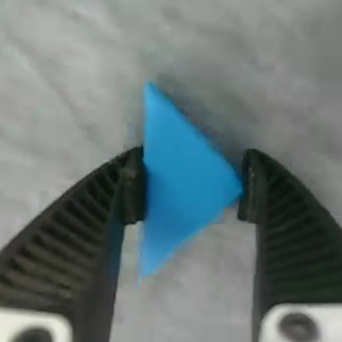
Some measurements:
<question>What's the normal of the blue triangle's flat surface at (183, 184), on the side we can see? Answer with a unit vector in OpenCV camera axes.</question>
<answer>x=-0.13, y=0.37, z=-0.92</answer>
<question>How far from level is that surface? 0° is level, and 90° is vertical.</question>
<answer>9 deg</answer>
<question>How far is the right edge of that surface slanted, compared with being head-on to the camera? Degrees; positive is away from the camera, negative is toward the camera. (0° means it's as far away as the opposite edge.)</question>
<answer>-7</answer>
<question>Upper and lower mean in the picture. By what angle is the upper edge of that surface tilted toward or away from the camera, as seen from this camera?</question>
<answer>toward by 24 deg</answer>
